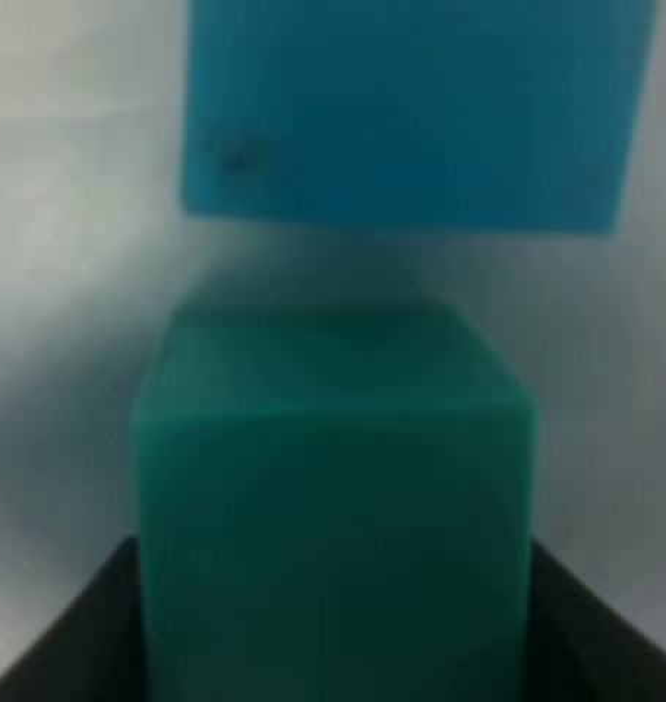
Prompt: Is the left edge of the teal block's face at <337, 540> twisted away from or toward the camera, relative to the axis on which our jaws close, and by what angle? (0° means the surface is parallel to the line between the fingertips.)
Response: 3 degrees toward

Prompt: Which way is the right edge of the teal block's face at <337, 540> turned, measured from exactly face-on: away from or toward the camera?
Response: Away

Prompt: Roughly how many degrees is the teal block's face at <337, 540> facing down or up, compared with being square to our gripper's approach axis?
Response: 10 degrees up

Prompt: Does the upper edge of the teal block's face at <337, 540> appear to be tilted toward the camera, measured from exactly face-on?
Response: Yes

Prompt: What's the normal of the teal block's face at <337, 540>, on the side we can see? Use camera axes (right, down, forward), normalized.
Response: x=0.14, y=0.21, z=-0.97

